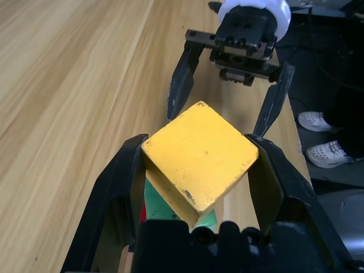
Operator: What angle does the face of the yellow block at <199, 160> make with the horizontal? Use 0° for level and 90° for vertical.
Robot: 6 degrees
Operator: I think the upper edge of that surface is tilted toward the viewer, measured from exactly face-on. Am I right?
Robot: No
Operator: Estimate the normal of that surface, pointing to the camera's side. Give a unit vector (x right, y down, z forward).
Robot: x=0.03, y=-0.51, z=-0.86
